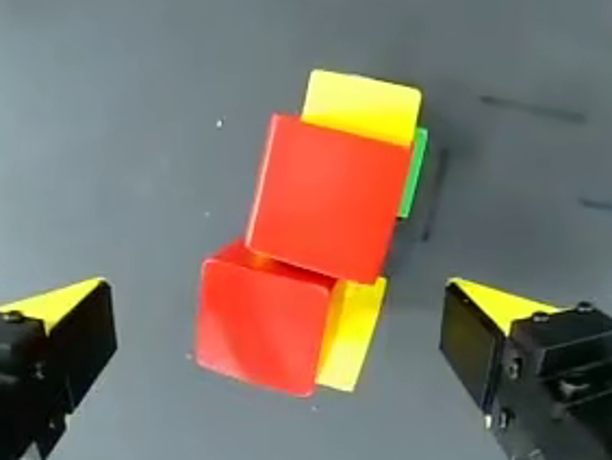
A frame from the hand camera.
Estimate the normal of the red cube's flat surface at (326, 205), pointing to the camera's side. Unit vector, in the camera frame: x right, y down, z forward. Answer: x=-0.18, y=0.25, z=-0.95
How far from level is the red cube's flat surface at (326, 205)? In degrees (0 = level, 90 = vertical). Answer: 4 degrees
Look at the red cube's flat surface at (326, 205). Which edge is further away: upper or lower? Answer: lower
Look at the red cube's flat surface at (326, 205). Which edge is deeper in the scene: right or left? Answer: left
